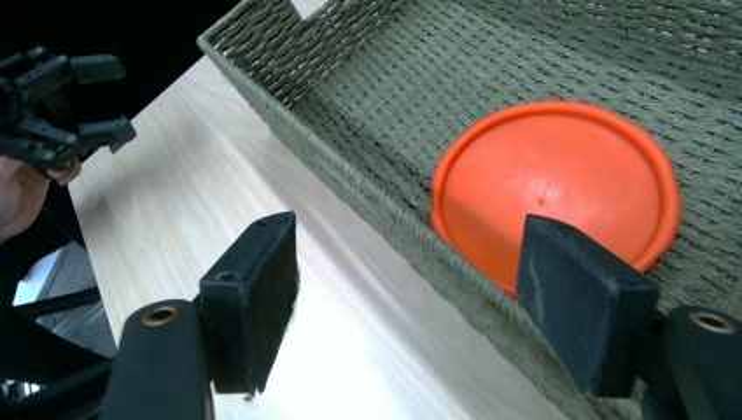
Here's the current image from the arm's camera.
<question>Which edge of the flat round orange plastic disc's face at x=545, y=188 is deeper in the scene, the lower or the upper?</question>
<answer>upper</answer>
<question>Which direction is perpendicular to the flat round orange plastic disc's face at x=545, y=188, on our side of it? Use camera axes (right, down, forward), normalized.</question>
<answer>(-0.31, -0.38, -0.87)</answer>
